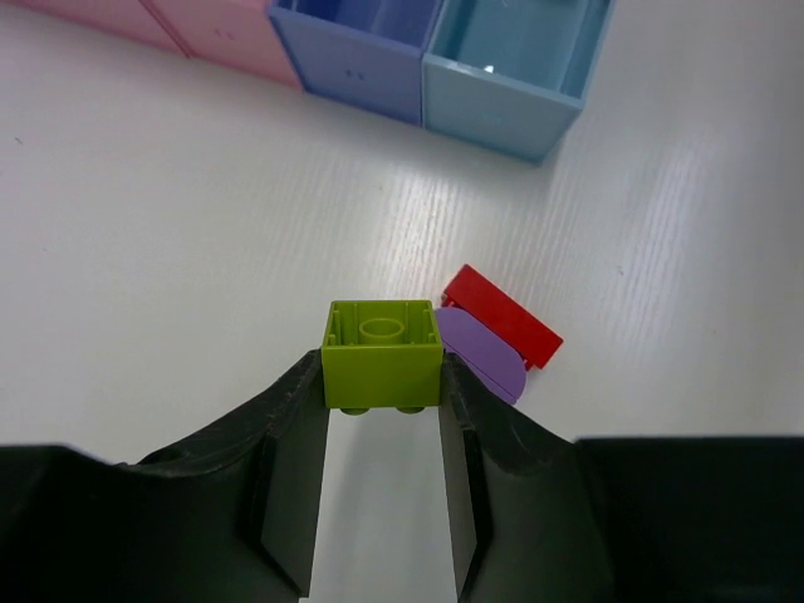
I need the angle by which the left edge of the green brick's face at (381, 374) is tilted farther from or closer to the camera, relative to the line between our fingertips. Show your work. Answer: Normal (right, down, forward): (-0.01, 0.40, -0.91)
Line between the fingertips: (1.00, -0.01, -0.01)
Result: farther from the camera by 1 degree
